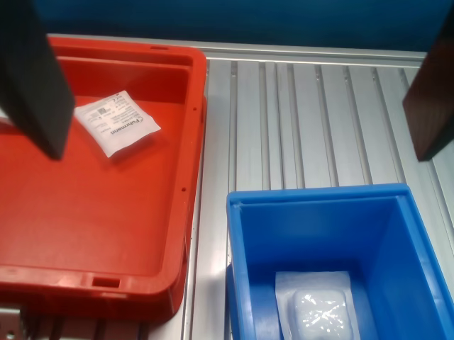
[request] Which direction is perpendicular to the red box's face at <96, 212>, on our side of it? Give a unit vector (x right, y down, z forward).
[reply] (0.06, -0.57, -0.82)
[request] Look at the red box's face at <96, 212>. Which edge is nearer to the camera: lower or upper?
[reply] The lower edge.
